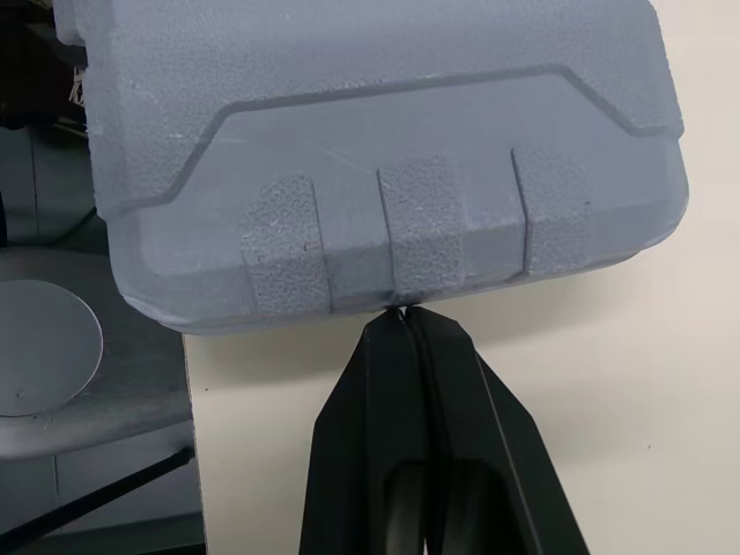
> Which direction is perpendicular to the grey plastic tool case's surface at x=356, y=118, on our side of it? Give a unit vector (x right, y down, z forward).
x=0.11, y=-0.07, z=-0.99
